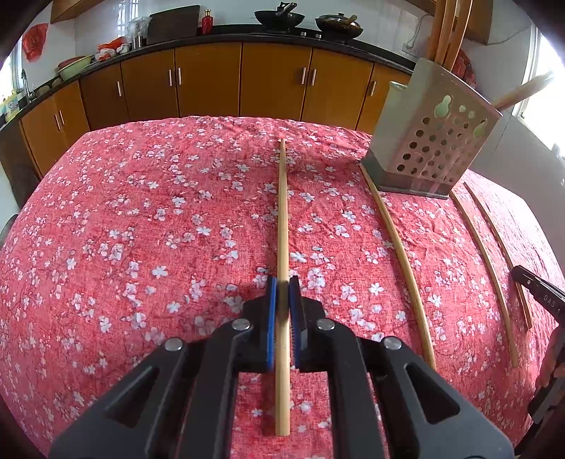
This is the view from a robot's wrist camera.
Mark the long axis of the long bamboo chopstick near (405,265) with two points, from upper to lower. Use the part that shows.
(360,164) and (431,370)
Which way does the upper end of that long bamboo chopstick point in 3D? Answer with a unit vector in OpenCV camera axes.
x=-0.05, y=-0.78, z=0.63
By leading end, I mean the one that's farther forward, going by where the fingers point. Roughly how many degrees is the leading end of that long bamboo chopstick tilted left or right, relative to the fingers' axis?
left by 3 deg
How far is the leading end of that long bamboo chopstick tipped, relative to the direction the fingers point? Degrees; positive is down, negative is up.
-36
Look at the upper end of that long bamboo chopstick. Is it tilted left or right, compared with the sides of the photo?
left
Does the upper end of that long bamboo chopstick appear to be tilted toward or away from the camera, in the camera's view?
away from the camera
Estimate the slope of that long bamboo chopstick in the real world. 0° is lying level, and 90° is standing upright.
0 deg
